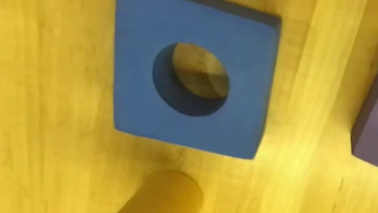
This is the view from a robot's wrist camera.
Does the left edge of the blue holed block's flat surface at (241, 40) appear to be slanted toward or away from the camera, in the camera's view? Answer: Away
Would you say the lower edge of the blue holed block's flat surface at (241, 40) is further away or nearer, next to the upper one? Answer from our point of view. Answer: Further away
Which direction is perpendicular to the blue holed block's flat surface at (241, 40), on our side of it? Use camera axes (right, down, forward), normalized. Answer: x=-0.26, y=0.29, z=-0.92
